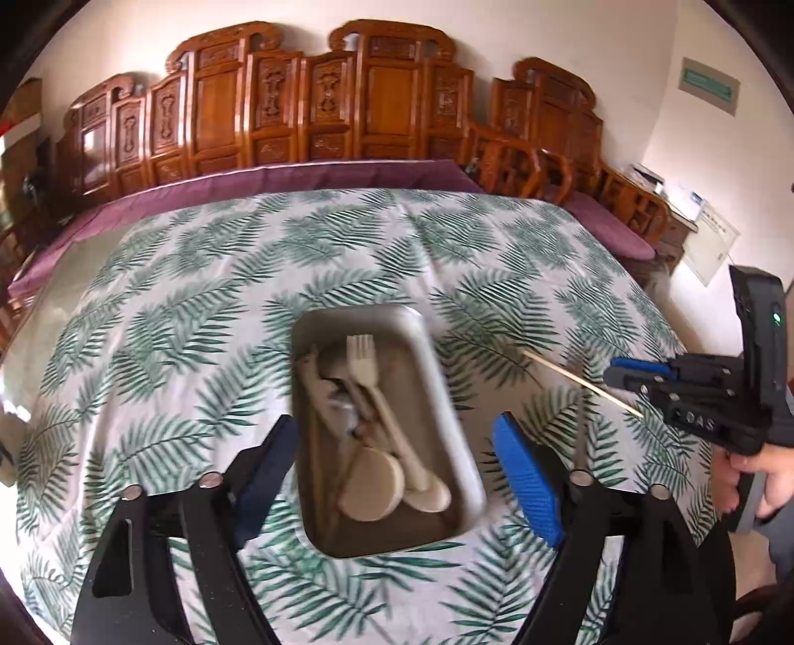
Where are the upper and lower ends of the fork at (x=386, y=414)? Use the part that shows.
(x=349, y=336) and (x=425, y=490)
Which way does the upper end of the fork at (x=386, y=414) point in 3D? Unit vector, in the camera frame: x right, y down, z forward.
[-0.43, -0.71, 0.56]
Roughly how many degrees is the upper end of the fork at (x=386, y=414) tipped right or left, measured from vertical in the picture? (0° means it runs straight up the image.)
left by 26°
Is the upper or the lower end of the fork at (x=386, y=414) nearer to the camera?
the lower end
